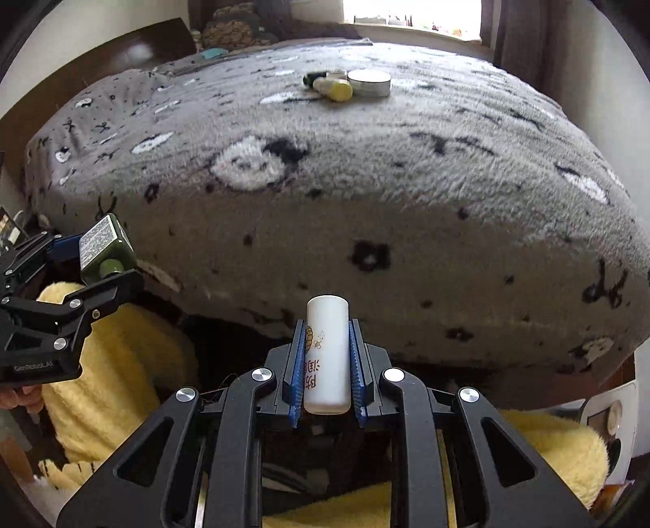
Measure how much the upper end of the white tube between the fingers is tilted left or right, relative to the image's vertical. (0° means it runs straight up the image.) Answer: Right by 3°.
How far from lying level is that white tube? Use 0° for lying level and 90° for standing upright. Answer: 9°.
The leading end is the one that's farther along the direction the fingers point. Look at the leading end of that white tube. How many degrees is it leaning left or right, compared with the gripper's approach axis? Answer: Right by 3°.
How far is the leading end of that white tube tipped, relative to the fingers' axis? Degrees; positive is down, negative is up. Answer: -32
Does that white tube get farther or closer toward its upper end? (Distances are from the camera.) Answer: Farther.
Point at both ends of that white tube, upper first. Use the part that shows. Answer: x=329, y=295 and x=324, y=414
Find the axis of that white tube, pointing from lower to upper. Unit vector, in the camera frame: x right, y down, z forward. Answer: [0.05, -0.72, 0.69]
